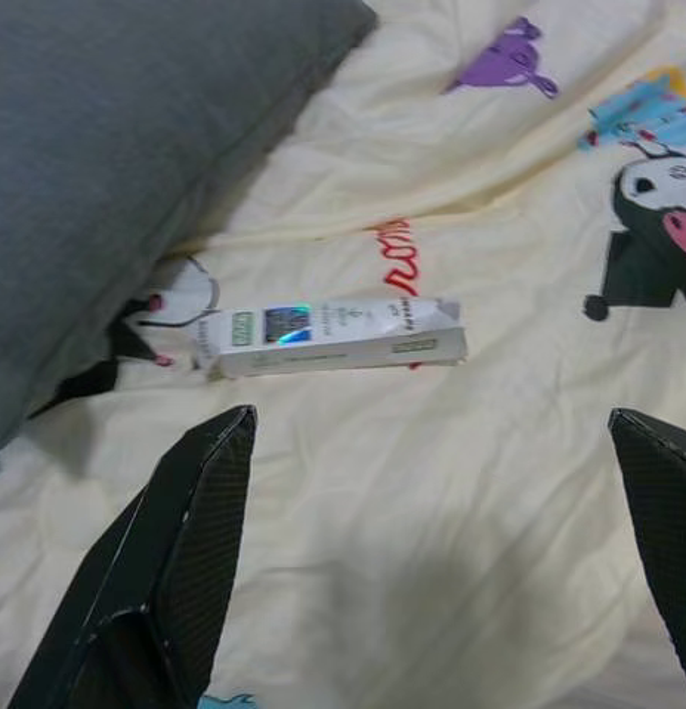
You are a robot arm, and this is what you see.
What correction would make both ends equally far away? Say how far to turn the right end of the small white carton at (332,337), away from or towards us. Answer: turn it 1 degree towards us
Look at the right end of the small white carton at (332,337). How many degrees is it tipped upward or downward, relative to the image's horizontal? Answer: 4 degrees up
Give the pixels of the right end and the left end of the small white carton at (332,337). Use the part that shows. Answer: (465,327) and (194,347)
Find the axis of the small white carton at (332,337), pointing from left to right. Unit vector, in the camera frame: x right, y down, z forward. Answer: [1.00, -0.08, 0.03]
